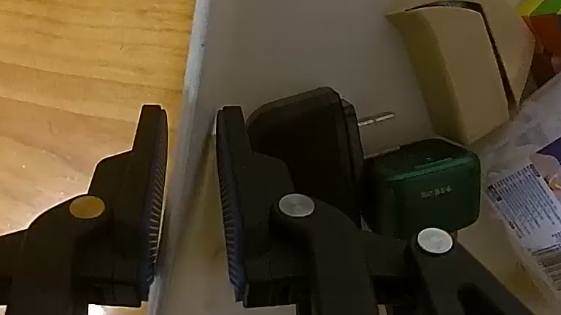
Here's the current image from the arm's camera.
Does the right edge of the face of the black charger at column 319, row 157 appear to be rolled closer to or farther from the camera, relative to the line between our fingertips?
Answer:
Closer
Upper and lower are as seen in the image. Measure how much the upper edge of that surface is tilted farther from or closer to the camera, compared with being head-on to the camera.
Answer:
6 deg closer
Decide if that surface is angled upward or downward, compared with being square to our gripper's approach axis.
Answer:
Up
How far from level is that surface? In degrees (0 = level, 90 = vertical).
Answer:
10 deg
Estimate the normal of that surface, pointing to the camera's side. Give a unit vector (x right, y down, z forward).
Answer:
(-0.01, 0.10, -0.99)
